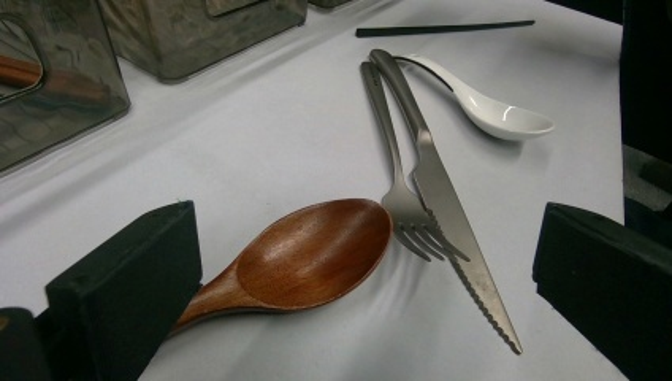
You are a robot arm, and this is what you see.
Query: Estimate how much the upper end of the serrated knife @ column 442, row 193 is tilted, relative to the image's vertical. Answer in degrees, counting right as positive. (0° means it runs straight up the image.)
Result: -22
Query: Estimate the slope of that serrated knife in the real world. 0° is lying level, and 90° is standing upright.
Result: 1°
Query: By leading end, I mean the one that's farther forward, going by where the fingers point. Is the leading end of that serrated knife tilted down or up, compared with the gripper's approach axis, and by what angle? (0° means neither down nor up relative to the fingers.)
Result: Up by 33°
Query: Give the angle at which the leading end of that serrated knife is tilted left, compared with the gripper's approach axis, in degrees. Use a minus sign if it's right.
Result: 8
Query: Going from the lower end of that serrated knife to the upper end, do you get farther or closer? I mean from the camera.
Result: Farther
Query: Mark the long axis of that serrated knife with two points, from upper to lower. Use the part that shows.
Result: column 382, row 45 and column 507, row 356
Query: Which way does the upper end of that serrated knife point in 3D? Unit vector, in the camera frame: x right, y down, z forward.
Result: (-0.12, -0.77, 0.63)
